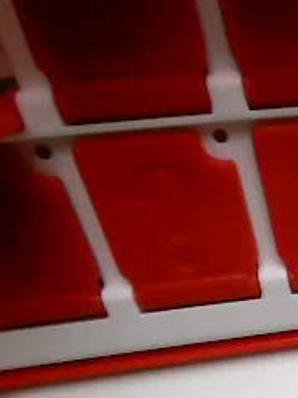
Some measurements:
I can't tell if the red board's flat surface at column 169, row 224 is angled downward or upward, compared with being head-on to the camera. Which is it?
downward

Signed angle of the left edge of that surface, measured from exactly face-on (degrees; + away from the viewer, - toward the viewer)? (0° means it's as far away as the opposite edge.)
12

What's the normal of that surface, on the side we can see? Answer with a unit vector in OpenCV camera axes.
x=-0.22, y=0.35, z=-0.91

